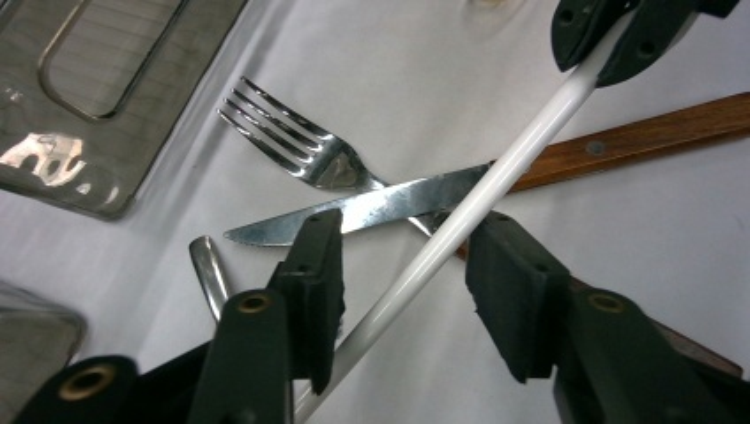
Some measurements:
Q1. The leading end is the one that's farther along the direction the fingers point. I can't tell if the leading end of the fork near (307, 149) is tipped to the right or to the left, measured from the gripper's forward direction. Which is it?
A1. Left

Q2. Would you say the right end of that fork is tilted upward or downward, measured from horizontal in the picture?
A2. Down

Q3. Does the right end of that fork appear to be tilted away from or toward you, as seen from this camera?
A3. Toward

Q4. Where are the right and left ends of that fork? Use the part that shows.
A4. (385, 192) and (222, 102)

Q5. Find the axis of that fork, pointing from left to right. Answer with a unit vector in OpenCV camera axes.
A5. [0.83, 0.48, -0.30]

